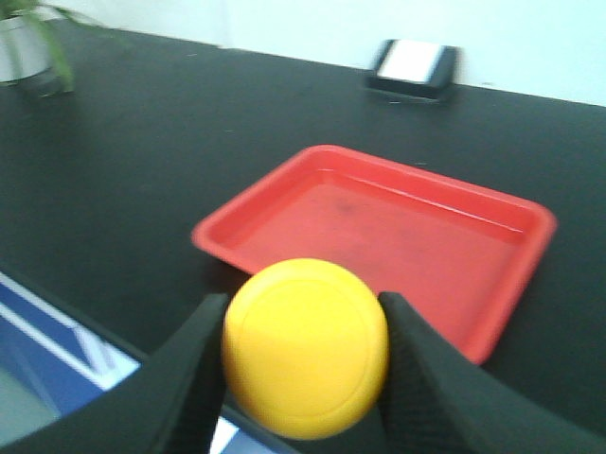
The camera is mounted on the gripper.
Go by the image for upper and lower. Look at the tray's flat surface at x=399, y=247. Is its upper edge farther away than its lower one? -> yes
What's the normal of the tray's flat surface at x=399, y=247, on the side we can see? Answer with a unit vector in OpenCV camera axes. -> x=-0.06, y=-0.79, z=-0.61
